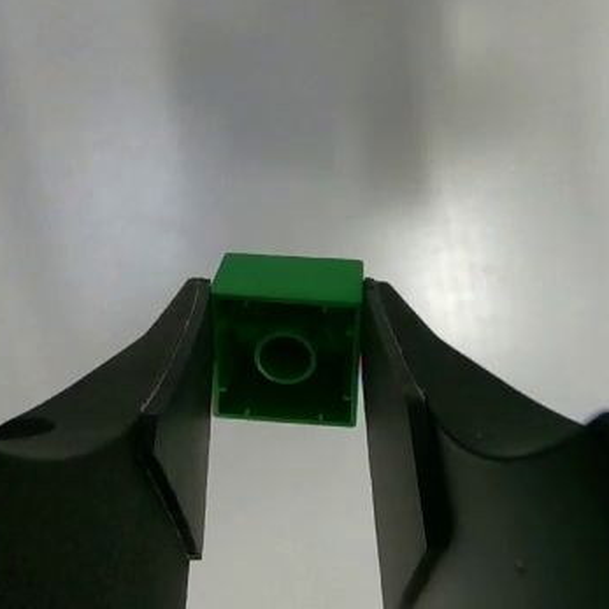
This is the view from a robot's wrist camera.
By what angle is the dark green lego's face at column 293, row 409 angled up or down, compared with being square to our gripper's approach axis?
37° up

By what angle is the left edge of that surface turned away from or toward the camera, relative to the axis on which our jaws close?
0°

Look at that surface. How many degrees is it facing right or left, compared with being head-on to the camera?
0°

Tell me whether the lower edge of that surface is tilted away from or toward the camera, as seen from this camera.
away from the camera

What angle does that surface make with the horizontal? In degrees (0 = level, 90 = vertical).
7°

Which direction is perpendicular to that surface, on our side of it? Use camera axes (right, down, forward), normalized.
(0.01, 0.36, -0.93)

